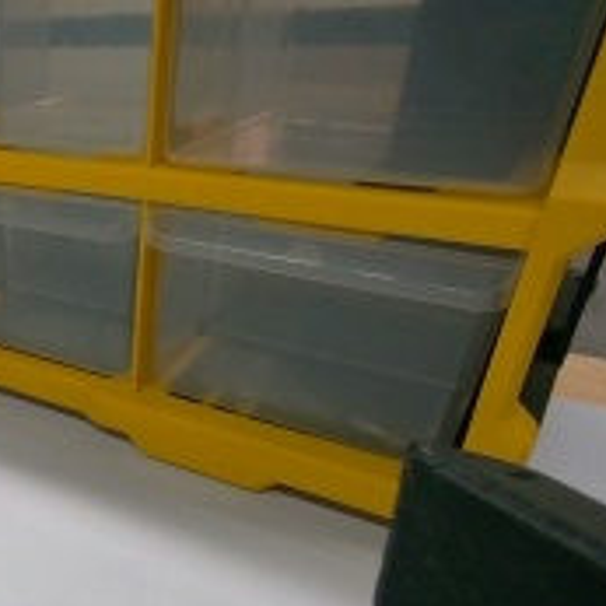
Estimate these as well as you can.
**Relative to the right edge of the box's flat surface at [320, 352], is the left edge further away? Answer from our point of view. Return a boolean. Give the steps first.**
Normal (right, down, forward): (-0.31, 0.35, -0.88)
Result: true

